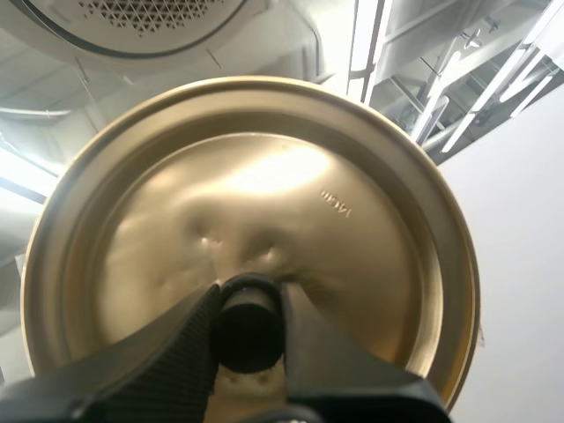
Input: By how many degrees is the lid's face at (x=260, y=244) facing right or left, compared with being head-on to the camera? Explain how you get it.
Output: Normal (right, down, forward): [-0.02, 0.01, -1.00]
Result: left by 5°
